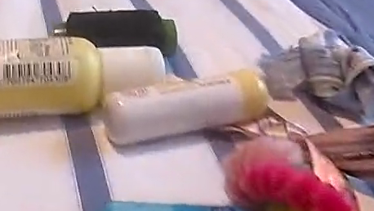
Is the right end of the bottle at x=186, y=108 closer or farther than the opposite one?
Farther
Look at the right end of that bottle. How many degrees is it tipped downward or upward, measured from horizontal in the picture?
12 deg upward
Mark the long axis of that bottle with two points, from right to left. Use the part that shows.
x=268, y=92 and x=104, y=126
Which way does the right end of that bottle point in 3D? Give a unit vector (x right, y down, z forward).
(0.90, -0.19, 0.40)
